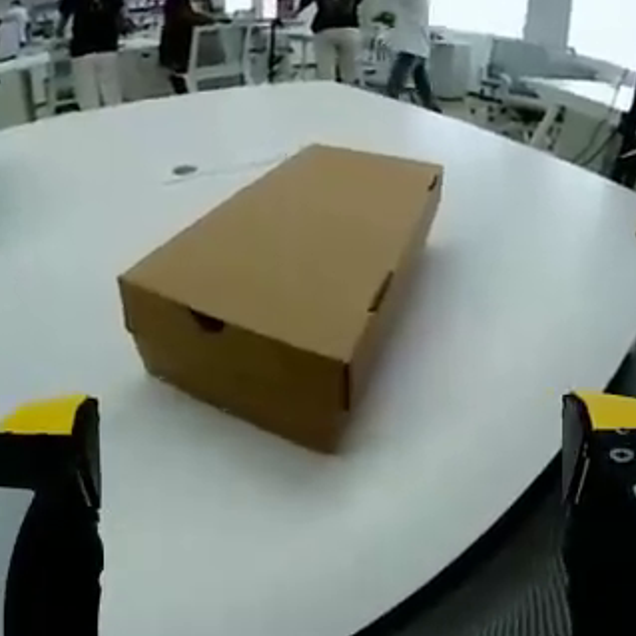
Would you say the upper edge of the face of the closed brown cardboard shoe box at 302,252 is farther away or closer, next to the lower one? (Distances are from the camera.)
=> farther away
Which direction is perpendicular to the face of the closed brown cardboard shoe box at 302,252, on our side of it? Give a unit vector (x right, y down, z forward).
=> x=0.02, y=-0.75, z=-0.66
